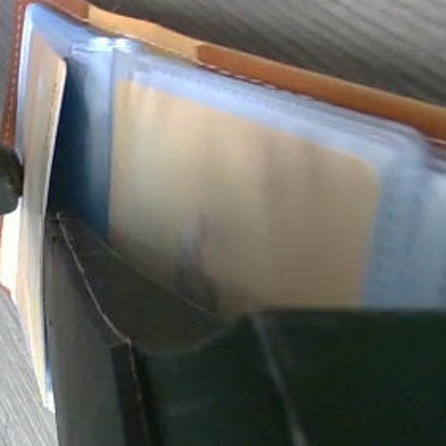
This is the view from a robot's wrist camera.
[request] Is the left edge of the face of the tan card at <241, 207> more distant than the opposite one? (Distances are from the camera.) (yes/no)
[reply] yes
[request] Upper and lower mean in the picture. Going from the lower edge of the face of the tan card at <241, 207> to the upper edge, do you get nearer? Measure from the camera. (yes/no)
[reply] yes
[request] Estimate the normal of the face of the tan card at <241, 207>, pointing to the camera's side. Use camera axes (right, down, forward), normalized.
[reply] [-0.62, 0.24, -0.75]
